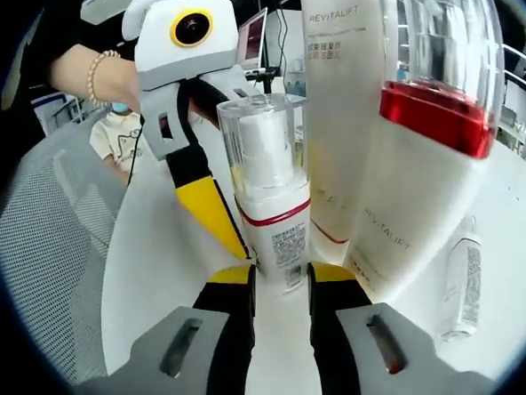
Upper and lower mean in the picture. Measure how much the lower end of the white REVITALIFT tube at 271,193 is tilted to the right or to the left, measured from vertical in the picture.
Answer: 10° right.
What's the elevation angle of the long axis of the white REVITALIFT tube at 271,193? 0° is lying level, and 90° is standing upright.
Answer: 83°.
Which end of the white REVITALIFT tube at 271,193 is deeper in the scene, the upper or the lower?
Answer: Lower.
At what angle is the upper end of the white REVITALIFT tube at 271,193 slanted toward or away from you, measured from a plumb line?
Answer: 7° away.
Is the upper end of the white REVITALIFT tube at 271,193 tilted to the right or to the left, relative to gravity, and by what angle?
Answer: 2° left.
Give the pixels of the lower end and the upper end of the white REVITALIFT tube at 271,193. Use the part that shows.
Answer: 289,291 and 255,95
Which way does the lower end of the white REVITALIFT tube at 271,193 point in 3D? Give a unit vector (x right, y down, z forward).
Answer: (0.17, 0.84, 0.52)
